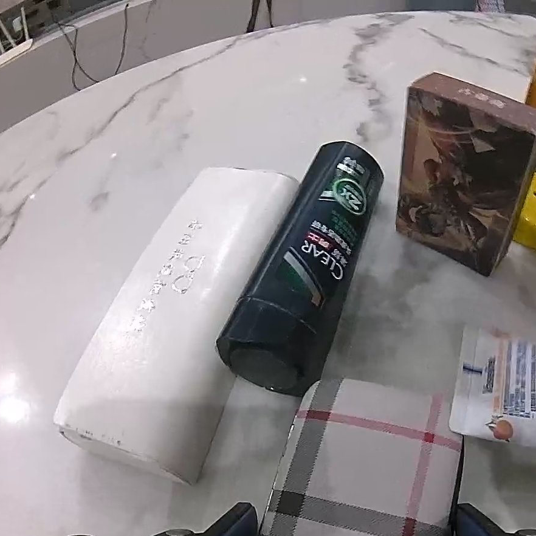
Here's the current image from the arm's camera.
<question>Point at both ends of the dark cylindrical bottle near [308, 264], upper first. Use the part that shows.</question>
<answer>[357, 145] and [264, 387]</answer>
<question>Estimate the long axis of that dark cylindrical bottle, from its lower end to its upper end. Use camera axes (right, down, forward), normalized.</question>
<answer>[0.31, -0.73, 0.61]</answer>
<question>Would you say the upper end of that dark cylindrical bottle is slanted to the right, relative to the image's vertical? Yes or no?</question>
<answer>Yes.</answer>
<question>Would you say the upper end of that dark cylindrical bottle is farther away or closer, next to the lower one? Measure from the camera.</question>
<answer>Farther away.</answer>
